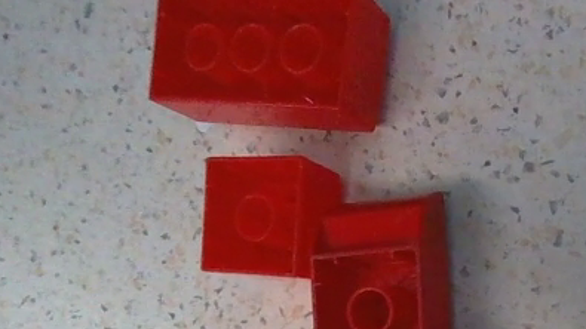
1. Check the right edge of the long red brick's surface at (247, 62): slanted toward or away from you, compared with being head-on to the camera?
toward
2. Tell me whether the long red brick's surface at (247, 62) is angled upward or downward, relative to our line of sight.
up
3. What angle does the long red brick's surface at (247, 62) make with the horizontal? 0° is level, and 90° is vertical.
3°
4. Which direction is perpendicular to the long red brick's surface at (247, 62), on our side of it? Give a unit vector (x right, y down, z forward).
(-0.55, -0.17, -0.82)
